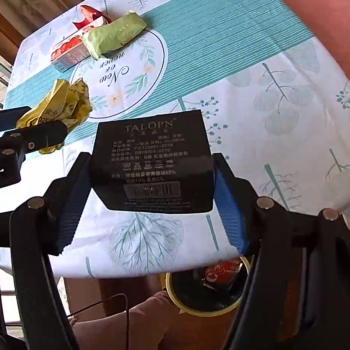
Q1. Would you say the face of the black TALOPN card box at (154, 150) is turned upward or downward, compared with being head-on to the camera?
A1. up

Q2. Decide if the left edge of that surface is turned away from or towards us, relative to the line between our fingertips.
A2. away

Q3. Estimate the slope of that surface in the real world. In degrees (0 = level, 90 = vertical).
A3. 19 deg

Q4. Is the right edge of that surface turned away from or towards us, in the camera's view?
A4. towards

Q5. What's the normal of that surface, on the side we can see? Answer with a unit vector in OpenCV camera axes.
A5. x=-0.10, y=-0.46, z=-0.88

